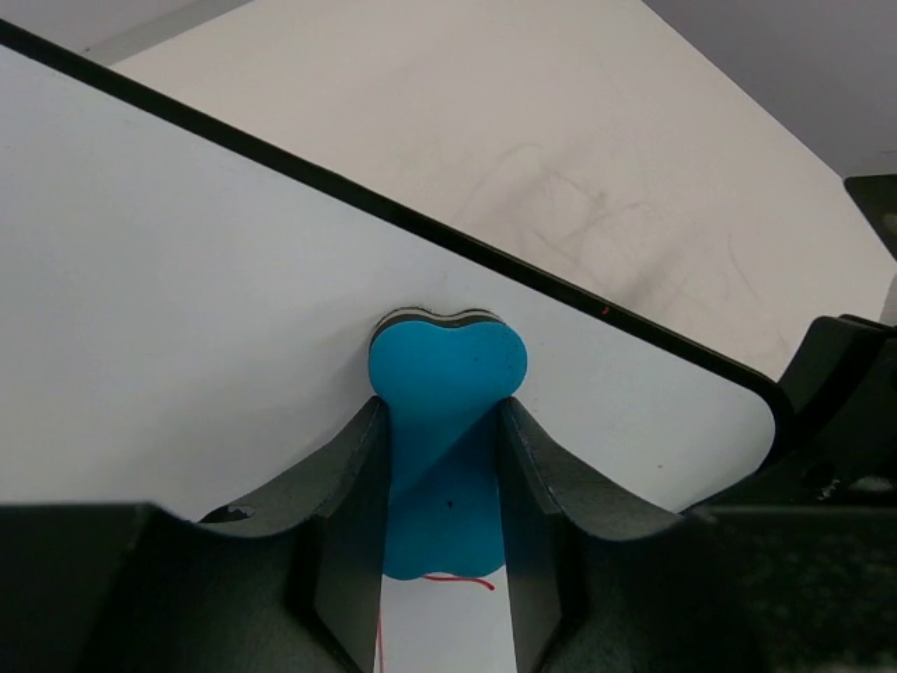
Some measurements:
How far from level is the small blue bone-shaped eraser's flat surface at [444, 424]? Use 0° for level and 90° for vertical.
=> 33 degrees
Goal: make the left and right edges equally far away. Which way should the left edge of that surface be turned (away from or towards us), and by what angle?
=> turn it 5 degrees away from us
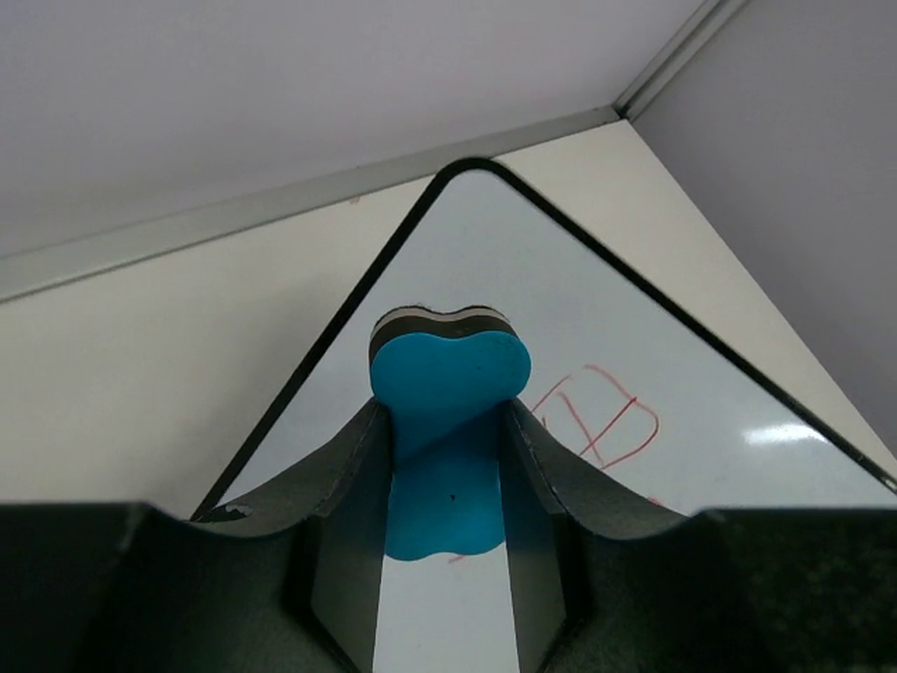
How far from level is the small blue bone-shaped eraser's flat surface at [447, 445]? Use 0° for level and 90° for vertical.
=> 54 degrees
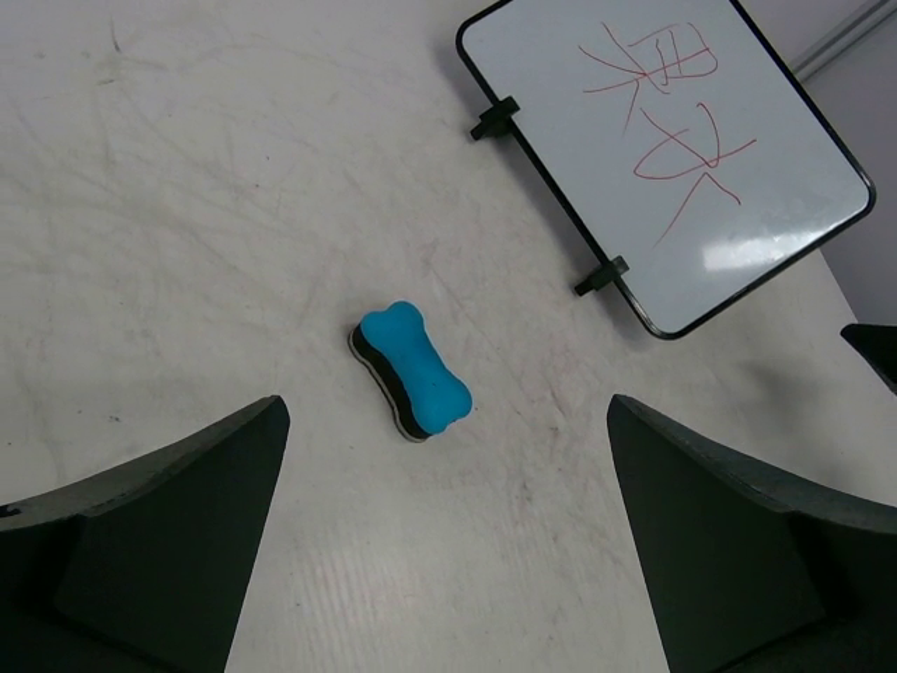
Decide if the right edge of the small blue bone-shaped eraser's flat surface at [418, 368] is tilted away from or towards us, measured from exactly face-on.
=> away
